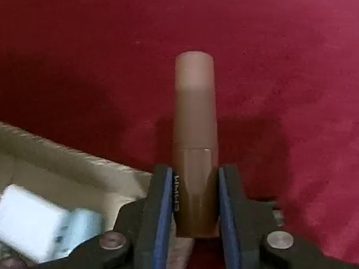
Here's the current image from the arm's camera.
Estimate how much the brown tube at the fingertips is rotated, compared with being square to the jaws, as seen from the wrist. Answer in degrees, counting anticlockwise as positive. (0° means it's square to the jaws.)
1

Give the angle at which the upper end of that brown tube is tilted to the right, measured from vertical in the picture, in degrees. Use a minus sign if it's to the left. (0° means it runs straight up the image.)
0

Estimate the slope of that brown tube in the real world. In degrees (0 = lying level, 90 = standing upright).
8 deg

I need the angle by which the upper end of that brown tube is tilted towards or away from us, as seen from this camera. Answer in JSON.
{"direction": "away", "degrees": 15}

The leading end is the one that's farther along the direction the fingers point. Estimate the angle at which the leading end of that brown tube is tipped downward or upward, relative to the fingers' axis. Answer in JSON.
{"direction": "up", "degrees": 52}

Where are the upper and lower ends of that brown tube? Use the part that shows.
195,51 and 196,237

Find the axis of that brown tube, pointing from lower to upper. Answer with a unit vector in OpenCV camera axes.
[0.01, -0.96, 0.26]

